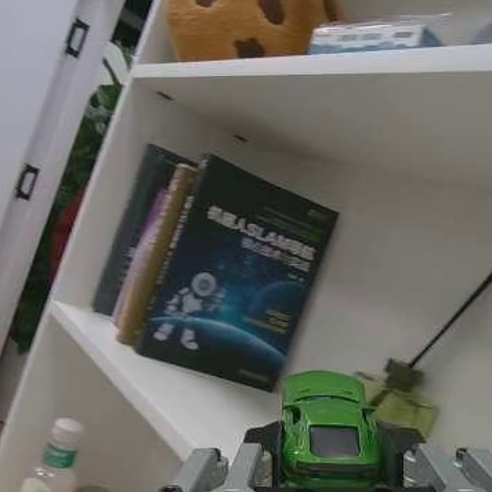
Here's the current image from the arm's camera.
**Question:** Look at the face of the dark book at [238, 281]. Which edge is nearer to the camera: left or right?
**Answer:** Left.

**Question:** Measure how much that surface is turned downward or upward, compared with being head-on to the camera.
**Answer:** Down by 6°.

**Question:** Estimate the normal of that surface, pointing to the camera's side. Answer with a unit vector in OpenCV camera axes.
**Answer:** (0.41, 0.04, -0.91)

